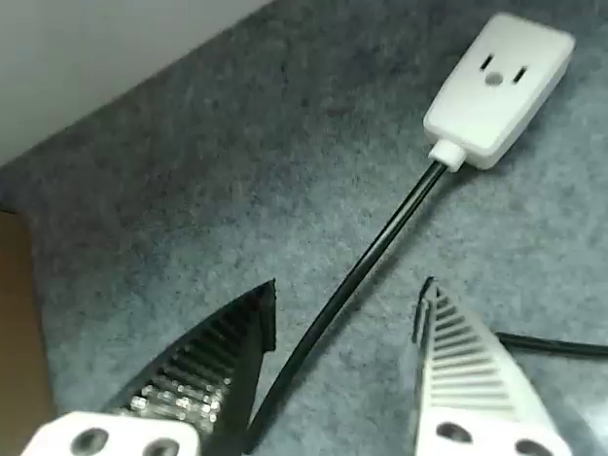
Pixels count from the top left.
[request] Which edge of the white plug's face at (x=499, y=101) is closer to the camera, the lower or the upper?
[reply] Lower
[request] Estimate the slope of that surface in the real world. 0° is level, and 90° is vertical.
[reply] 4°
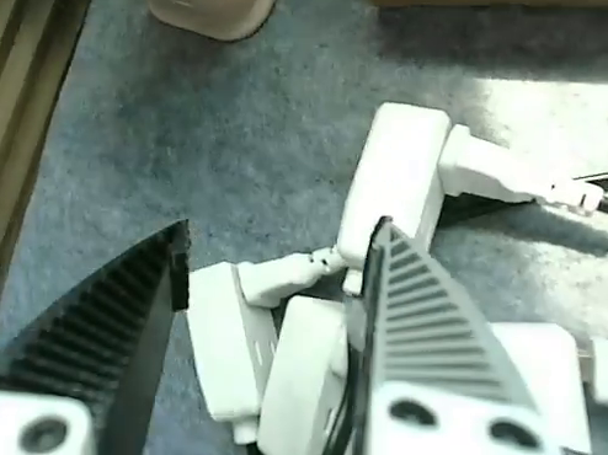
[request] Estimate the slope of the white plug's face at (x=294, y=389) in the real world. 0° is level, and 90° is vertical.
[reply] 5°
